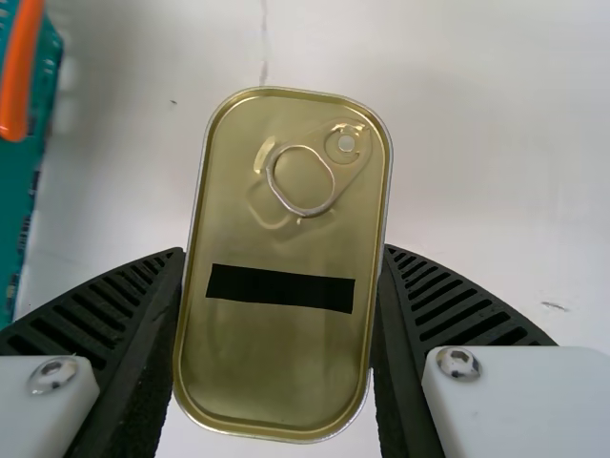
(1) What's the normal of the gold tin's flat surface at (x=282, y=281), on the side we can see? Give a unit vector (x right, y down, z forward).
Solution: x=0.01, y=-0.10, z=-0.99
